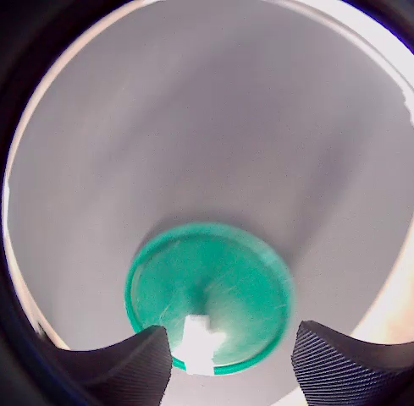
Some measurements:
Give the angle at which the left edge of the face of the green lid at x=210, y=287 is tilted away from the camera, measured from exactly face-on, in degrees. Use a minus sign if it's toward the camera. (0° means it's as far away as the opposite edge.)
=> 2
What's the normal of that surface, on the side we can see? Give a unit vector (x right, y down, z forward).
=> [-0.05, -0.06, -1.00]
